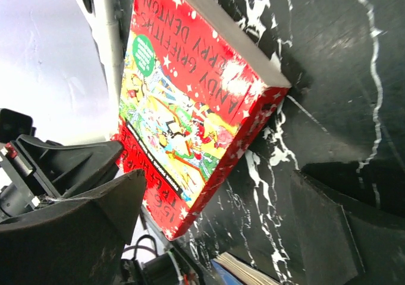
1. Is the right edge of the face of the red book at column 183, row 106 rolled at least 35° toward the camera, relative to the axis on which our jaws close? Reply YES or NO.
YES
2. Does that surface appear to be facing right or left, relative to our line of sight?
Left.
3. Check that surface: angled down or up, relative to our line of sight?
Down.
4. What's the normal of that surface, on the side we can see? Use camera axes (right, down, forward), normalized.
x=-0.78, y=0.22, z=-0.59
